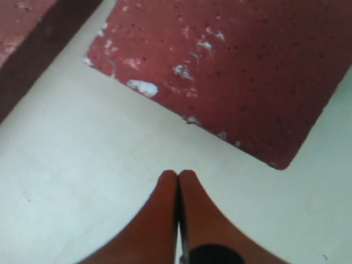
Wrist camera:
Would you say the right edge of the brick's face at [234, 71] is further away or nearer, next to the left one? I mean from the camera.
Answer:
Further away.
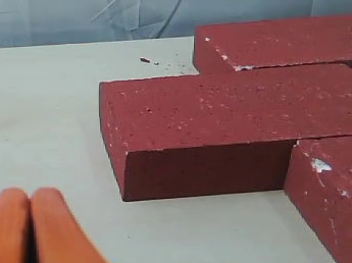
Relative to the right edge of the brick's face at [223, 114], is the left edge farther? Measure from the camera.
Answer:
No.
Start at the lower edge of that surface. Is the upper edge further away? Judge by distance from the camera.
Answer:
Yes.
